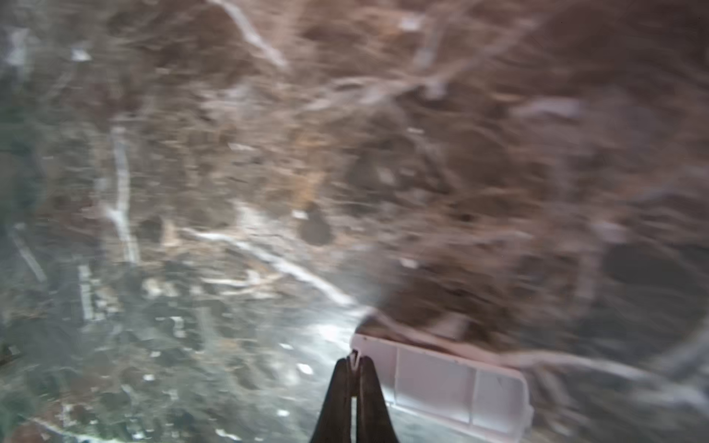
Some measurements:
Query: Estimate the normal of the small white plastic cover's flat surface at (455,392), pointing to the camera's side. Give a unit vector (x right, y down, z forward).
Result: (-0.30, 0.06, -0.95)
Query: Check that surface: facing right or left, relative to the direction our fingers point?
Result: left
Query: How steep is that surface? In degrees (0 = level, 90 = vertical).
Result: 4 degrees
